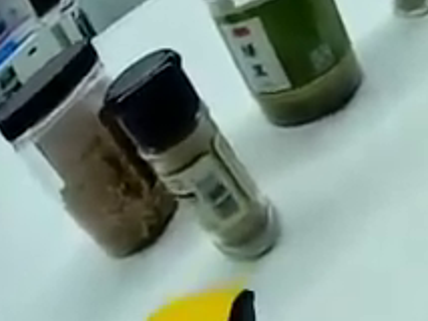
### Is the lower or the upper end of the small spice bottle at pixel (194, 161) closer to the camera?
the upper end

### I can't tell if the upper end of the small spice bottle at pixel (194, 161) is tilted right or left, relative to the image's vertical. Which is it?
left

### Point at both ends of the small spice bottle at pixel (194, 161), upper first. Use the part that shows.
(132, 65) and (266, 251)

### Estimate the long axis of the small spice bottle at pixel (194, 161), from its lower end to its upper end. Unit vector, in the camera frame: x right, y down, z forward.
[-0.52, -0.71, -0.48]

